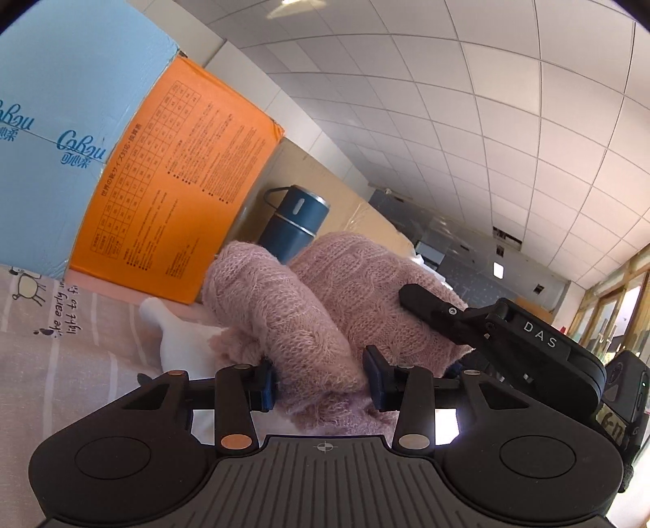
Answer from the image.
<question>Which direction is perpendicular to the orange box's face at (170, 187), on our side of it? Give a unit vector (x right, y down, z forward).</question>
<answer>x=0.62, y=0.38, z=-0.69</answer>
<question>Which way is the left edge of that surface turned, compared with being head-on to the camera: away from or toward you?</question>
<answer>Toward me</answer>
